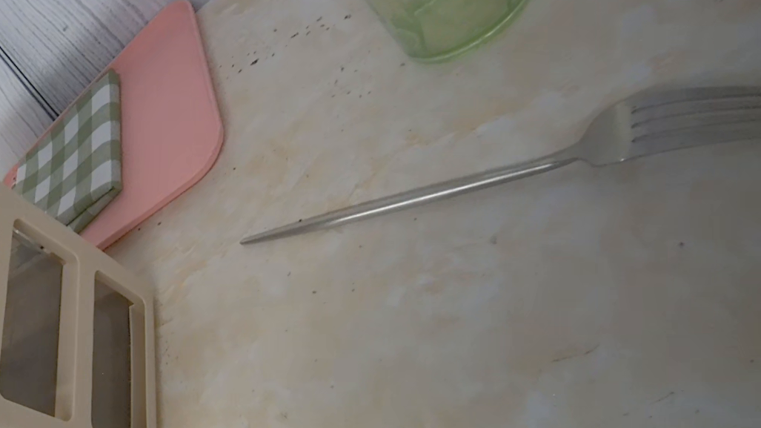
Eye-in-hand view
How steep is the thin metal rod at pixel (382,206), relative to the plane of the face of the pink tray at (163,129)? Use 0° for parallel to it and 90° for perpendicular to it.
0 degrees

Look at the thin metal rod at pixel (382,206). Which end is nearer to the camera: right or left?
right

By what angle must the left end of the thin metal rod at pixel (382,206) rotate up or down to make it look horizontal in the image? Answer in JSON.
{"turn": "up", "degrees": 14}

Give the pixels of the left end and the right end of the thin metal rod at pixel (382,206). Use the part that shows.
(240,242) and (578,156)

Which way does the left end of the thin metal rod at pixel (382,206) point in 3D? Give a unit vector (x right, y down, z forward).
(-0.94, 0.19, 0.29)

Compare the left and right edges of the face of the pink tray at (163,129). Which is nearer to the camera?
right

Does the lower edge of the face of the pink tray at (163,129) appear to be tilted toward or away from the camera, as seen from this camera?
toward

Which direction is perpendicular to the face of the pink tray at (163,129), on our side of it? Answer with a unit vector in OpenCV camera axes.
(-0.34, -0.44, -0.83)

